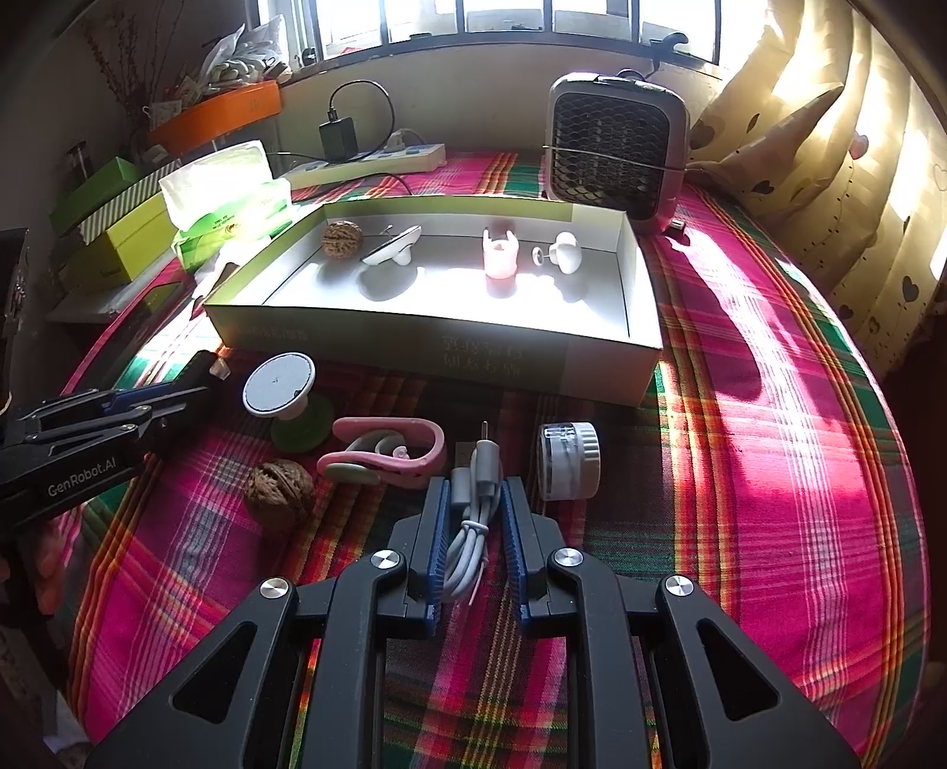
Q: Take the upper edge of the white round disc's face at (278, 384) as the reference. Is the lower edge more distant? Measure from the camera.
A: Nope
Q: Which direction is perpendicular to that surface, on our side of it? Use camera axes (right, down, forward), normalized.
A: x=-0.05, y=-0.65, z=-0.76
